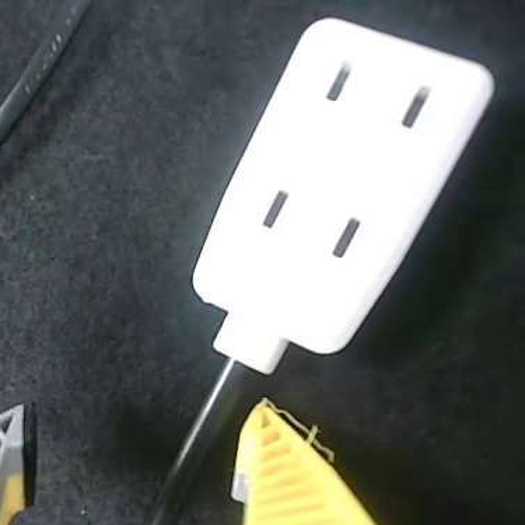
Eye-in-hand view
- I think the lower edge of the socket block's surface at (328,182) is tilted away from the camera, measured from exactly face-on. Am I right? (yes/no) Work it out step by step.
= Normal (right, down, forward): (-0.07, -0.08, -0.99)
Result: no
